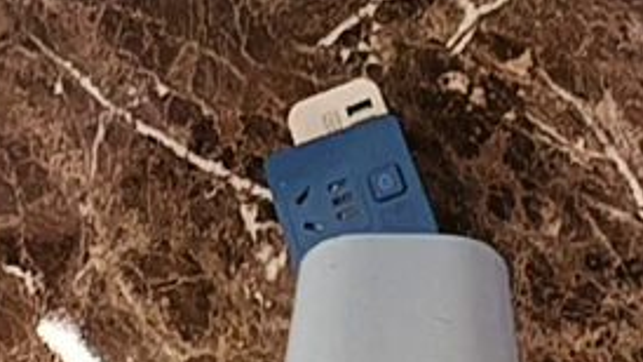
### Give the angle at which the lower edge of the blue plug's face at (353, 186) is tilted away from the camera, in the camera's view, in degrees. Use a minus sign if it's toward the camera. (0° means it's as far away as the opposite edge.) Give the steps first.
Normal (right, down, forward): [-0.21, -0.31, -0.93]
Result: -18

